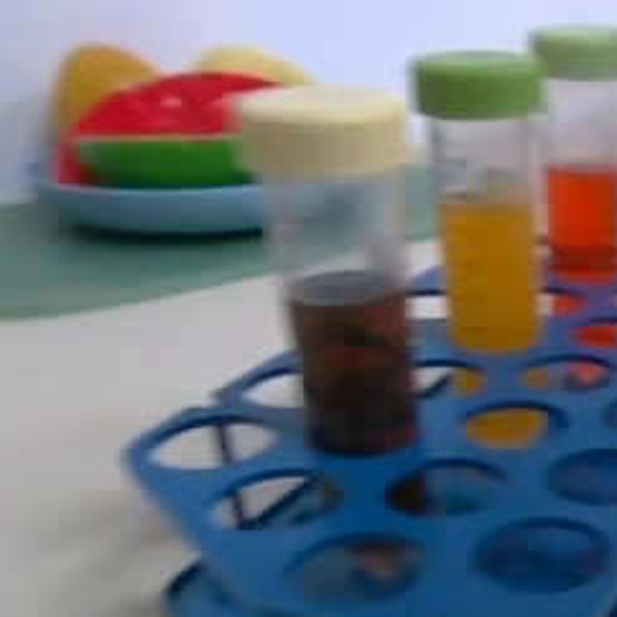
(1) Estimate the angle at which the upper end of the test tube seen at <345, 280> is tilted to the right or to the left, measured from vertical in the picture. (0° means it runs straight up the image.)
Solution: 7° to the left
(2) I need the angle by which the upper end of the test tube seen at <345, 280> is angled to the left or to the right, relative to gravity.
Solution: 2° to the right
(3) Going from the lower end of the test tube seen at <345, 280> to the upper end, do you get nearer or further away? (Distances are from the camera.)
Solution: nearer
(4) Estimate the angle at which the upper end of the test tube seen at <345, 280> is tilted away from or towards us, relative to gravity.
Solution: 4° towards us
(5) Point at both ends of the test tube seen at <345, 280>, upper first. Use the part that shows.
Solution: <323, 87> and <365, 454>
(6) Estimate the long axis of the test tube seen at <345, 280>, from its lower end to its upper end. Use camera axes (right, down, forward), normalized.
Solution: x=-0.09, y=-0.93, z=-0.37
